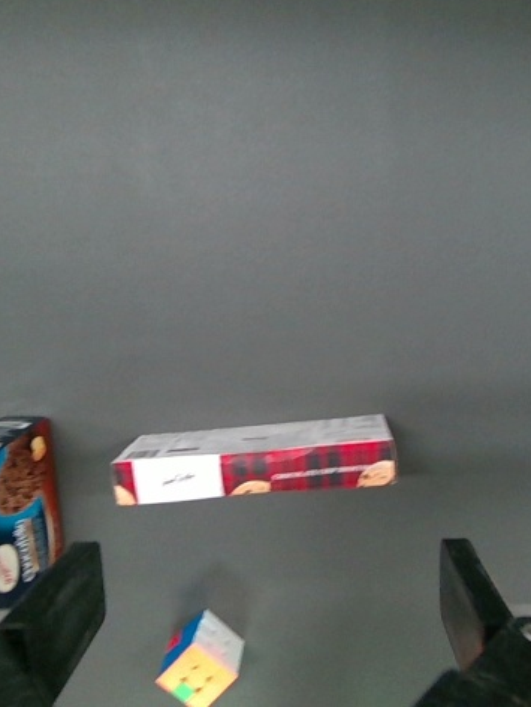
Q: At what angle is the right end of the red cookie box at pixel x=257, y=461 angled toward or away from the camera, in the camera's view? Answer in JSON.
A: {"direction": "toward", "degrees": 6}
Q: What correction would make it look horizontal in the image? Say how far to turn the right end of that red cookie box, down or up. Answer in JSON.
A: {"turn": "down", "degrees": 7}
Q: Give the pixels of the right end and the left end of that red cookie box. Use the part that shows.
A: x=394, y=445 and x=113, y=478
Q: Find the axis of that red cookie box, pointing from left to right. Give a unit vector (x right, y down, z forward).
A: (0.99, -0.12, -0.06)
